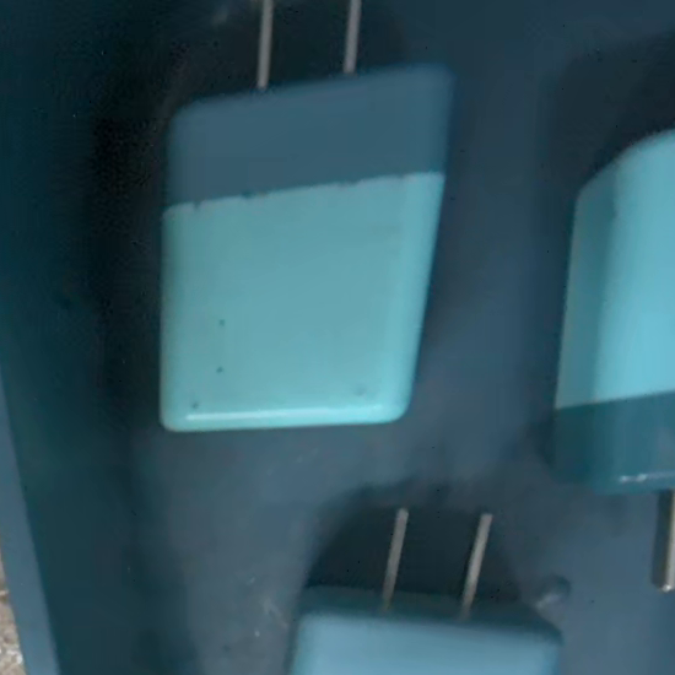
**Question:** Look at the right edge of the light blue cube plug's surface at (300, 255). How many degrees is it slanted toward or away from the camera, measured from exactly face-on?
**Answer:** 1° away.

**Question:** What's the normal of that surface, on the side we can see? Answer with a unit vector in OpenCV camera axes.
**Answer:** (0.06, -0.05, -1.00)

